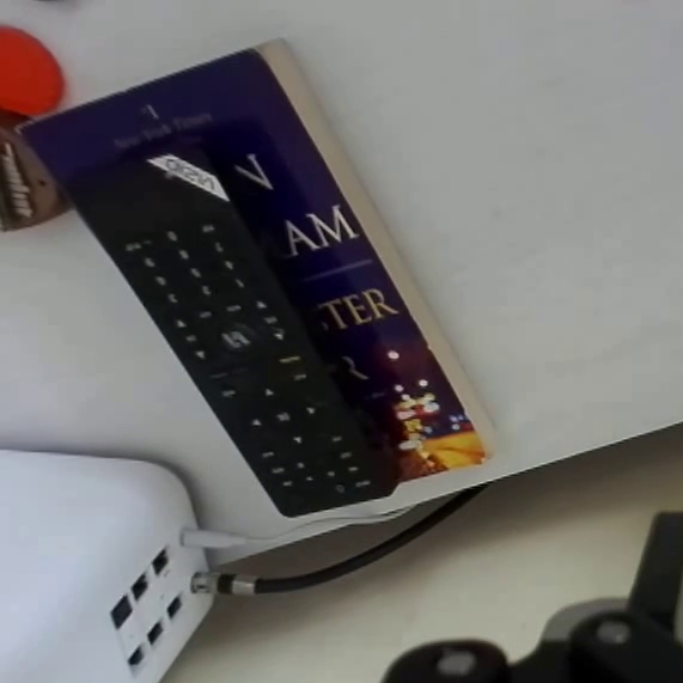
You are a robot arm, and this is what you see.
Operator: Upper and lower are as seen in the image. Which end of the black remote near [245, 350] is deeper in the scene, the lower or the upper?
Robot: the lower end
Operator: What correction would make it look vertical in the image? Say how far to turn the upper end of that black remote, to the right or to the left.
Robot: turn it 32 degrees to the right
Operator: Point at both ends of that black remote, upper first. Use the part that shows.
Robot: [125, 159] and [349, 515]
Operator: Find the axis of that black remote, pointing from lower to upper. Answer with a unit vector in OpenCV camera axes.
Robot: x=-0.42, y=-0.86, z=-0.31
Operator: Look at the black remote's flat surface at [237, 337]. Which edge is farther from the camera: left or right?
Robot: the left edge
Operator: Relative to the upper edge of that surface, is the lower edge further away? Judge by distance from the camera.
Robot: yes
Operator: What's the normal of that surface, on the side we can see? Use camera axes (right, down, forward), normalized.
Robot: x=-0.33, y=0.45, z=-0.83
